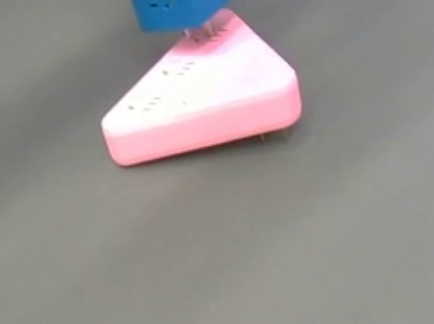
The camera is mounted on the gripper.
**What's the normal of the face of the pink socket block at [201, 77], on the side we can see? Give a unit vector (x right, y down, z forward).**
(-0.18, -0.77, -0.61)

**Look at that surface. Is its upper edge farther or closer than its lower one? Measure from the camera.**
farther

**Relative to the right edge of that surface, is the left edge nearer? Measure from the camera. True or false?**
false

